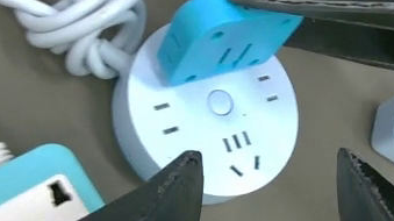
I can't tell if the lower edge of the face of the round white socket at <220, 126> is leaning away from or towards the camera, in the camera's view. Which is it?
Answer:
towards
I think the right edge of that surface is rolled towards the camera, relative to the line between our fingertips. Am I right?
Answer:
no
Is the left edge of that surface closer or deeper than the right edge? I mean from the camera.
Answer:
closer
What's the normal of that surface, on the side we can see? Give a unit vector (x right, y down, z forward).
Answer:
[0.39, -0.32, -0.86]
